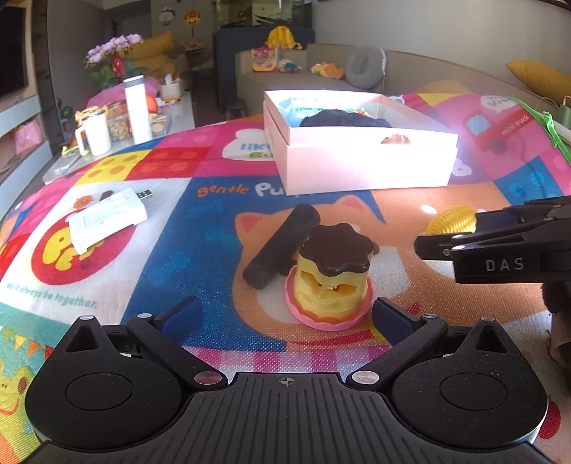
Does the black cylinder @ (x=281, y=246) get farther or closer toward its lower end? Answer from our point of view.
closer
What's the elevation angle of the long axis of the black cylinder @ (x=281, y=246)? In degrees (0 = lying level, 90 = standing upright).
6°
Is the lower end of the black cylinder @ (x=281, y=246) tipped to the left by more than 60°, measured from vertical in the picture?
nope
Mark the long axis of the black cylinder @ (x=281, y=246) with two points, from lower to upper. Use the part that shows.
(x=250, y=286) and (x=312, y=206)
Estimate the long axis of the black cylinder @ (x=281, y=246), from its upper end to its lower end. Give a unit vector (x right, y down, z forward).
[-0.51, 0.63, -0.59]
